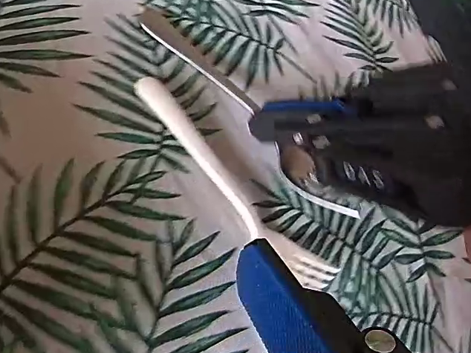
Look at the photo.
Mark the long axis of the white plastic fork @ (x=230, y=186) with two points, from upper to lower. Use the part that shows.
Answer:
(x=137, y=80) and (x=317, y=294)
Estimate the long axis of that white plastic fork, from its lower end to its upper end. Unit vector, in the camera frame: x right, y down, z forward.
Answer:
[-0.66, -0.75, -0.01]
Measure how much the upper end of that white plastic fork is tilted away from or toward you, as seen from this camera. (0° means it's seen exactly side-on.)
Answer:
toward me by 1 deg
